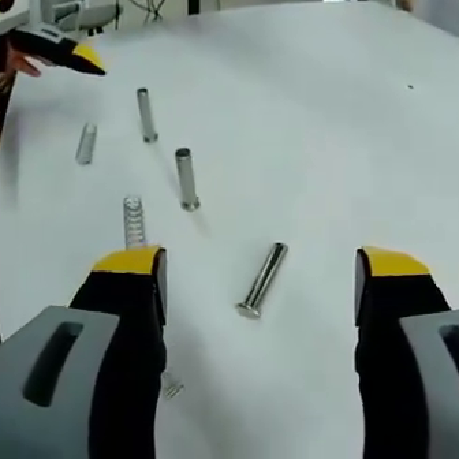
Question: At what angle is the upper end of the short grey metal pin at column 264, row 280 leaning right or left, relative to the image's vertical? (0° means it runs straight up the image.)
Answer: 26 deg right.

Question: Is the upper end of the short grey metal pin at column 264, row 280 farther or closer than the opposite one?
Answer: Farther.

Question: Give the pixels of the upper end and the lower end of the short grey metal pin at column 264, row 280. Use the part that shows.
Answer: column 281, row 243 and column 245, row 316

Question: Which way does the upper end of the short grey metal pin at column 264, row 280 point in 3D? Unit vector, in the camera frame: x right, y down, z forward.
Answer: (0.46, -0.75, 0.47)

